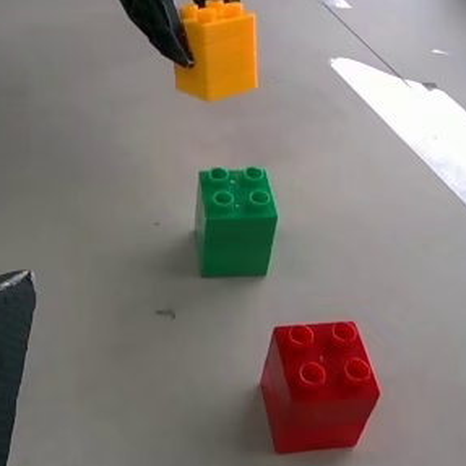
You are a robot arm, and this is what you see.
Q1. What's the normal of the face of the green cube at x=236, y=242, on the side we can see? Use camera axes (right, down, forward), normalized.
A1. [0.14, 0.69, -0.71]

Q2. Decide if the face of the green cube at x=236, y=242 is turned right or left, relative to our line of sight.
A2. Right.

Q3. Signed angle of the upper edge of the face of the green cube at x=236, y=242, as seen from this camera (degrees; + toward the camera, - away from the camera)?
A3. 45

